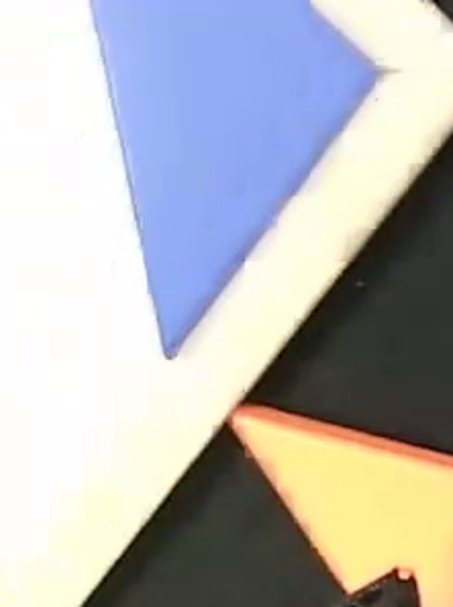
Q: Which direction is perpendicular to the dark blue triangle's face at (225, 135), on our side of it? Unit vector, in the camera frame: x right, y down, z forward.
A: (-0.18, 0.13, -0.98)
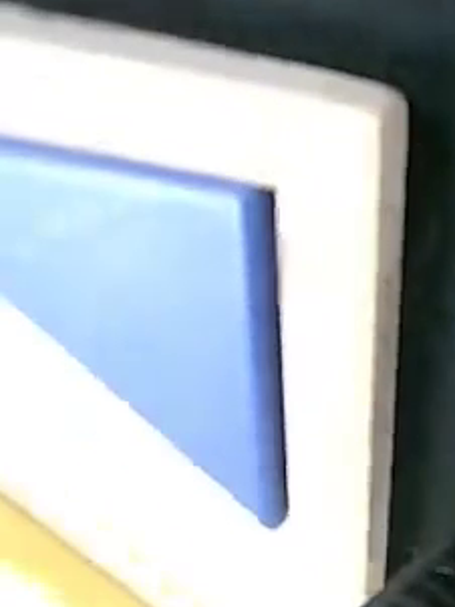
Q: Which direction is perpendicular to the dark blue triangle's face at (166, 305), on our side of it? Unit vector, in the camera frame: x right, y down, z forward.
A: (-0.43, 0.48, -0.76)
